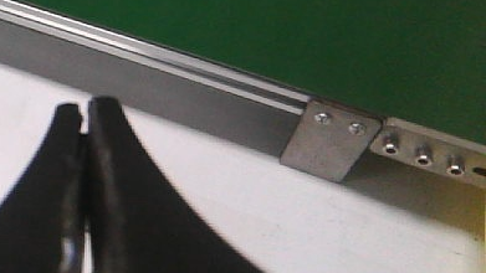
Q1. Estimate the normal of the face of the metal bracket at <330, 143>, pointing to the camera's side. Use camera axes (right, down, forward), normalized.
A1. [-0.24, 0.83, -0.50]

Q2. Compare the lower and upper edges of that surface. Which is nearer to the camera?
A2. upper

